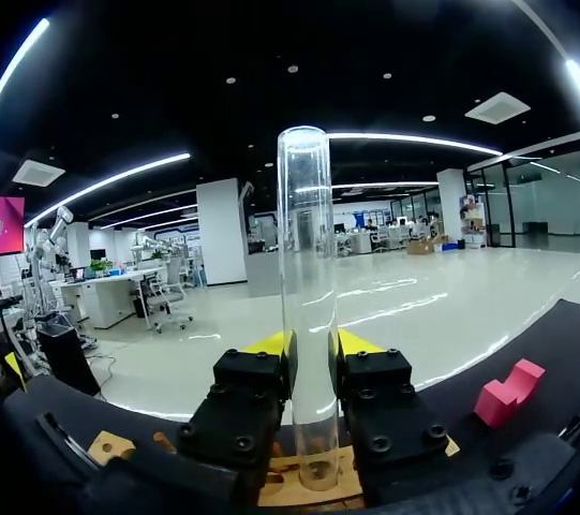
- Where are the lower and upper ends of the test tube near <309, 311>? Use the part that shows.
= <320, 490> and <304, 126>
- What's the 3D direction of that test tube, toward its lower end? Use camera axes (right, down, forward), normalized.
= [0.03, 1.00, -0.02]
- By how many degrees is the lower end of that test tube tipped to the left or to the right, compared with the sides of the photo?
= to the right by 3°
